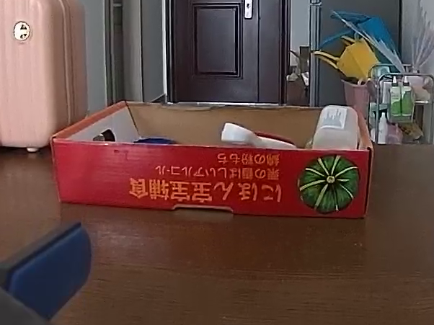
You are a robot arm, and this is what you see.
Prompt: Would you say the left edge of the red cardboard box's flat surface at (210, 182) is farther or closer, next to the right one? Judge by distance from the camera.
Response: farther

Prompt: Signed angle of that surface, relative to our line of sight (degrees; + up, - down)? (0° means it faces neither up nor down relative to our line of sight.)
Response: -23

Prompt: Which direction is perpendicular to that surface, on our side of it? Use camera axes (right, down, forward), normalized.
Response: x=-0.18, y=0.34, z=-0.92

